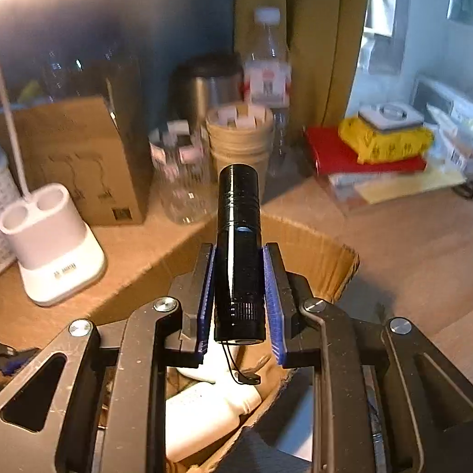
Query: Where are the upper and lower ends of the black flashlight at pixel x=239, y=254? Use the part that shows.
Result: x=240, y=163 and x=239, y=344
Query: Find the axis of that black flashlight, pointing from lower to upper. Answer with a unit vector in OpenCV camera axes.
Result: x=0.01, y=-0.91, z=0.42
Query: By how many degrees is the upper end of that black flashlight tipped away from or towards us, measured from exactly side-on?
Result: away by 23 deg
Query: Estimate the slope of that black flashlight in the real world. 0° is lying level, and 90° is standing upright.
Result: 17 deg
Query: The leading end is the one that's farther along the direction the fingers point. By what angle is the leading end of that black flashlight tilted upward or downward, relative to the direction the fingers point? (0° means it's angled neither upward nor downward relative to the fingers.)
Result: up by 38 deg
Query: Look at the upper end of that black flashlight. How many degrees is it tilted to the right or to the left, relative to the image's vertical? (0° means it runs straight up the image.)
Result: 0 deg
